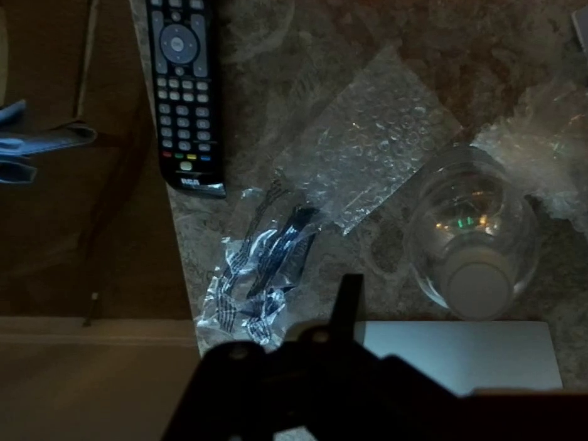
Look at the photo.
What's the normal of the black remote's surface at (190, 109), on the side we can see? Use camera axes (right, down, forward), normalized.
[-0.26, 0.36, -0.90]
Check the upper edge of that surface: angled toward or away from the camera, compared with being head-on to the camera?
Toward.
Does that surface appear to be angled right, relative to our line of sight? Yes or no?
No.
